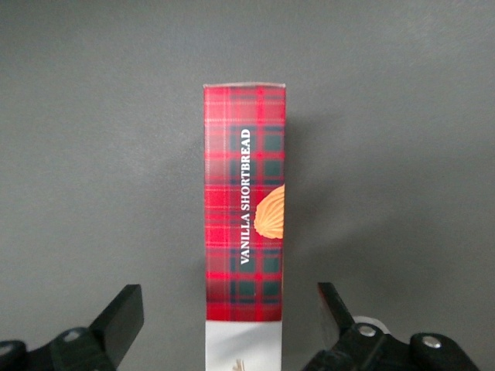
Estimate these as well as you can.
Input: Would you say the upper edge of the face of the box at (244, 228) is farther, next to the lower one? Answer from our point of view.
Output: No.
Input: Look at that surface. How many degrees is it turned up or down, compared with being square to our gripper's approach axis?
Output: 3 degrees up.
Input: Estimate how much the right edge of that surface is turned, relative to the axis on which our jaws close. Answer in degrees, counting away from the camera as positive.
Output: -1
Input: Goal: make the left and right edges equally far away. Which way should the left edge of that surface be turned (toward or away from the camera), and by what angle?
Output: Turn it 2 degrees toward the camera.
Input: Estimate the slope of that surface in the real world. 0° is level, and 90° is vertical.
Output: 1 degree.
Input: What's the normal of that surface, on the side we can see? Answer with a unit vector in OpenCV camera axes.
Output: (-0.02, 0.10, -0.99)
